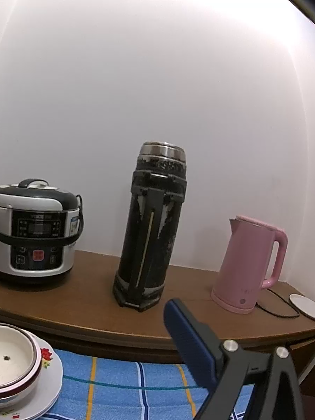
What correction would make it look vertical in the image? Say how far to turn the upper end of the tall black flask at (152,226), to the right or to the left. turn it 12 degrees left
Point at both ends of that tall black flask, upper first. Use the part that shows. (166,143) and (130,308)
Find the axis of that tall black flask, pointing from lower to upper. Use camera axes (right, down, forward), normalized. [0.21, -0.98, -0.04]
